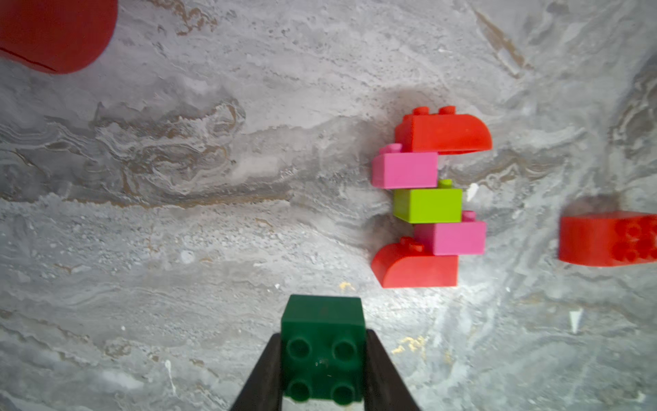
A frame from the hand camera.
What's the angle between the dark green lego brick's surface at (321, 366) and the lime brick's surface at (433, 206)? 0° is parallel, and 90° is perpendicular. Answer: 6°
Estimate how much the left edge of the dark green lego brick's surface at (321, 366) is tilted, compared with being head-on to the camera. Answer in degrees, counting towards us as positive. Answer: -4
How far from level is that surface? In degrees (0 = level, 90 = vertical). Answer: 7°
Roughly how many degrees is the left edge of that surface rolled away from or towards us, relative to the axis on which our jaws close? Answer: away from us by 3°
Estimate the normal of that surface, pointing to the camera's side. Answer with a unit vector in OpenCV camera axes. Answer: (-0.02, 0.01, -1.00)
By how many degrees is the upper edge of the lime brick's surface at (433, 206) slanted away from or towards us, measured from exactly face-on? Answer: towards us by 7°
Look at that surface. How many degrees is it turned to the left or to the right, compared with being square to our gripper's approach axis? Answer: to the right by 1°
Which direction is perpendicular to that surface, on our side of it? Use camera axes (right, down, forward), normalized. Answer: (0.04, 0.11, -0.99)
